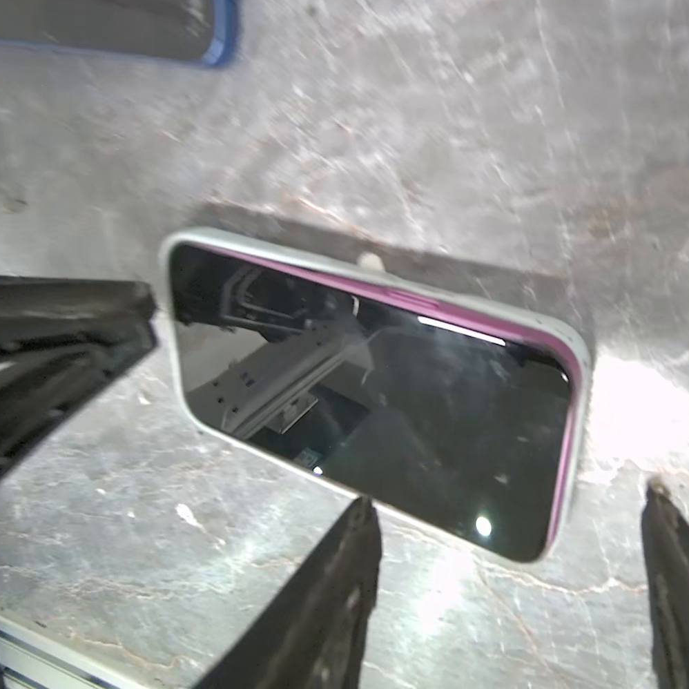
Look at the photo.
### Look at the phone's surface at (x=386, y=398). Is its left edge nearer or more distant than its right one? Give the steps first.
Normal (right, down, forward): (-0.57, 0.39, -0.72)
Result: More distant.

